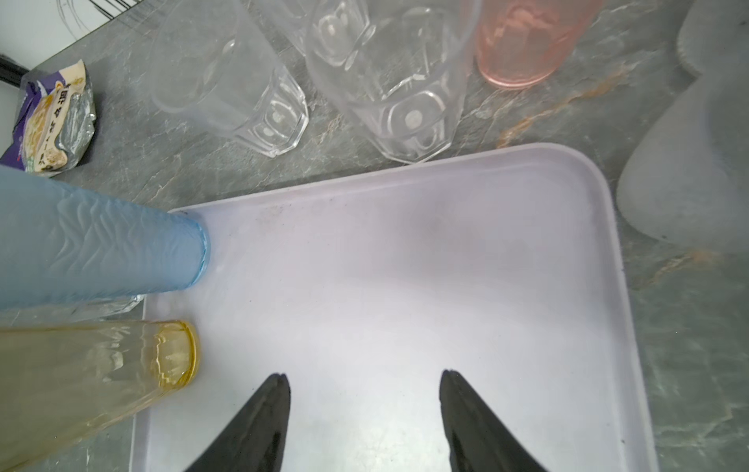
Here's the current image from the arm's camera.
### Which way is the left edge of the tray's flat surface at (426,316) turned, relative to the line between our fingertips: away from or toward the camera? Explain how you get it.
Normal (right, down, forward): [-0.32, -0.13, -0.94]
Line between the fingertips: [1.00, 0.01, 0.03]
Result: Away from the camera.

